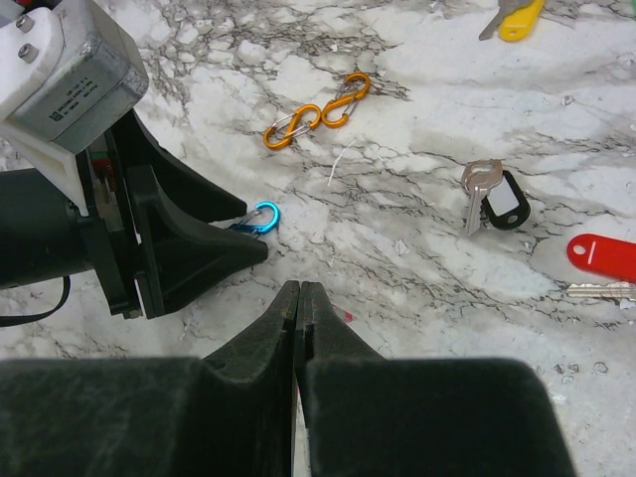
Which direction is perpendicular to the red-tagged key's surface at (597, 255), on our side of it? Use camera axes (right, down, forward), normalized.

x=-0.39, y=-0.42, z=-0.82

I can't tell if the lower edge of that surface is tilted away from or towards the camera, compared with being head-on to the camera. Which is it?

Towards the camera

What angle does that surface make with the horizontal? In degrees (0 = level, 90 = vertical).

6 degrees

